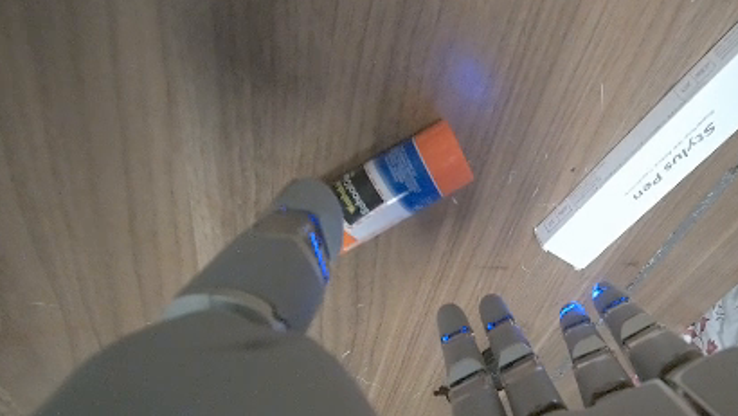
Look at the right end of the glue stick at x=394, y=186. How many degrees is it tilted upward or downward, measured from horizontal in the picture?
32° upward

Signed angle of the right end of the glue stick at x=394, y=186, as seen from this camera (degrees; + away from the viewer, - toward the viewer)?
-6

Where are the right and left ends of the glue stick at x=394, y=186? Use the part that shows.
x=459, y=145 and x=327, y=229

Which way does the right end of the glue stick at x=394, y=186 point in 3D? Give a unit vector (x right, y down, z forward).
x=0.83, y=-0.53, z=-0.17

